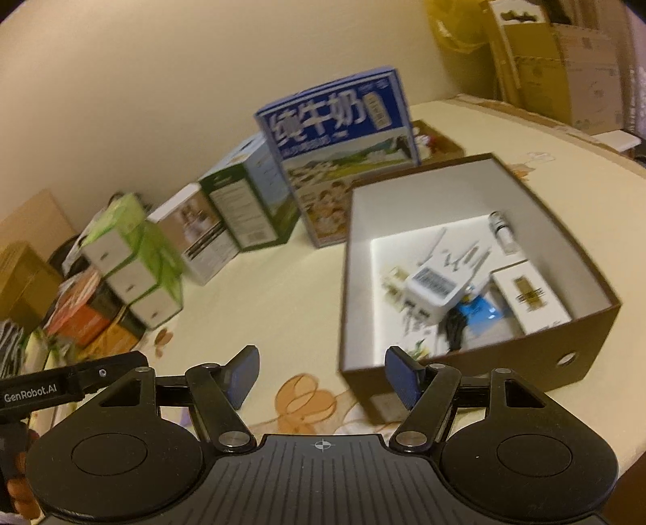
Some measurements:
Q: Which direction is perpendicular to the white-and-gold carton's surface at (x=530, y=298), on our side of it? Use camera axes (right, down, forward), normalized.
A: [-0.34, -0.75, -0.57]
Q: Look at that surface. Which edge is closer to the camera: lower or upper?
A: Lower
